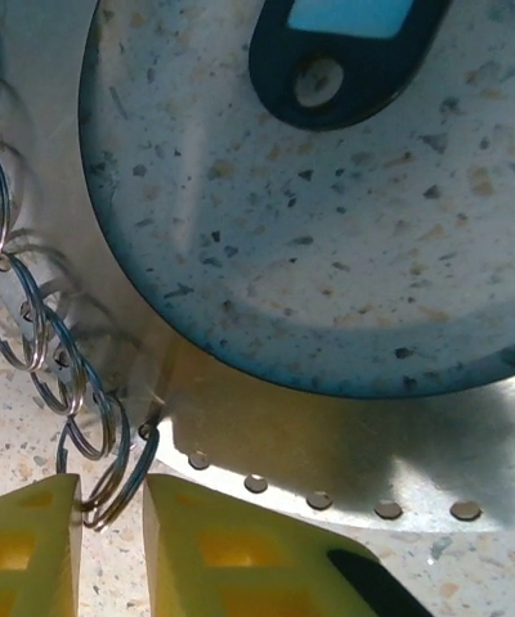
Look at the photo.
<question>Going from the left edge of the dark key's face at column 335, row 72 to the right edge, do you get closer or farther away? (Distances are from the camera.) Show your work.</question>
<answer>Normal (right, down, forward): (-0.28, 0.13, -0.95)
Result: closer</answer>
